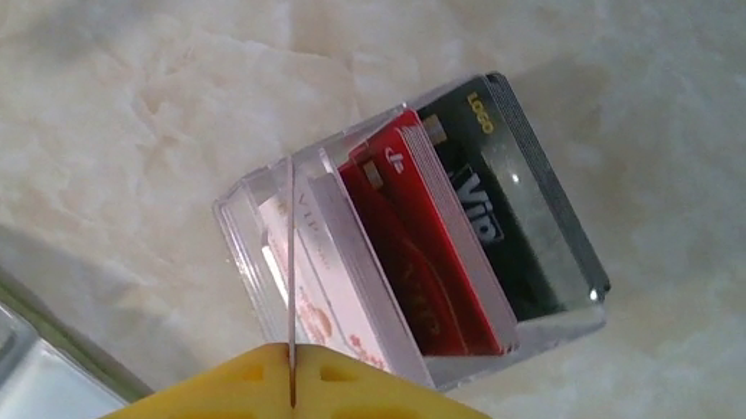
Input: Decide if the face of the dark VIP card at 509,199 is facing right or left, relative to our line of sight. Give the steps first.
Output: Normal (right, down, forward): x=-0.55, y=0.20, z=-0.81
Result: left
